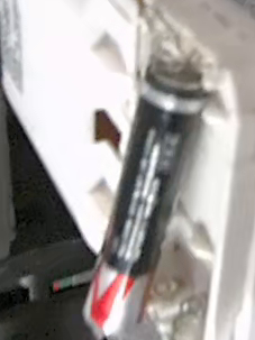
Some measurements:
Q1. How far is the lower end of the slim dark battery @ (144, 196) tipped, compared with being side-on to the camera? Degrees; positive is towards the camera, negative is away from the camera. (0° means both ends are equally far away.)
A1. -35

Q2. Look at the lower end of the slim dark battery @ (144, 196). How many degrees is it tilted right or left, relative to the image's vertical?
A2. 14 degrees left

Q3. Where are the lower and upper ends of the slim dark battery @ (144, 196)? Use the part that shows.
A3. (109, 334) and (178, 65)

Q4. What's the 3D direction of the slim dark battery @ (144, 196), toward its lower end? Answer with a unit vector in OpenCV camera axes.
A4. [-0.20, 0.82, 0.54]

